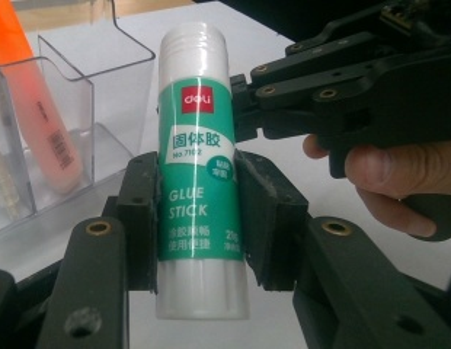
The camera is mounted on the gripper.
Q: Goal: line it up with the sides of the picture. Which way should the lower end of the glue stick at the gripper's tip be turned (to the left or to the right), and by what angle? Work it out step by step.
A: Ends: lower <207, 319>; upper <188, 23>
Result: turn it left by 4°
